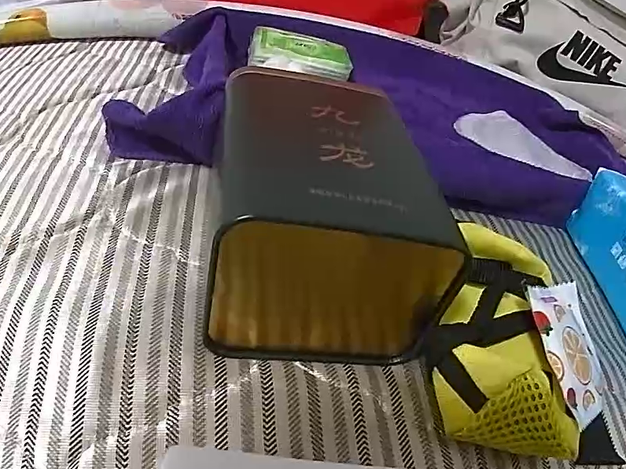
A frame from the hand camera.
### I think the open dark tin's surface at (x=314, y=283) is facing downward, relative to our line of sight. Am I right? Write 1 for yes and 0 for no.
1

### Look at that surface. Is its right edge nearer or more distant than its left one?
More distant

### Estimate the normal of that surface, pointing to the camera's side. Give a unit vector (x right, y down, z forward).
(0.10, 0.65, -0.75)

